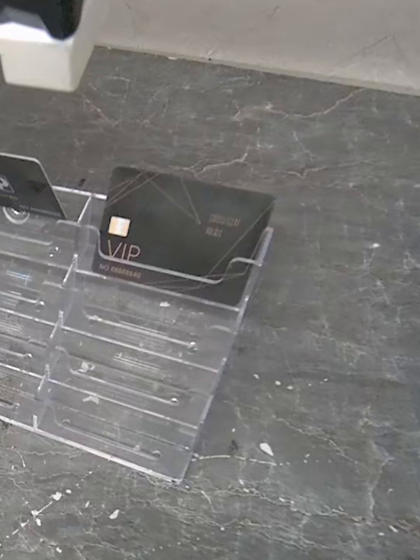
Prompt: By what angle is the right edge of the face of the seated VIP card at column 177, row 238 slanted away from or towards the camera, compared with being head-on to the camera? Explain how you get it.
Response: Normal (right, down, forward): (-0.08, 0.13, -0.99)
Result: 8° towards

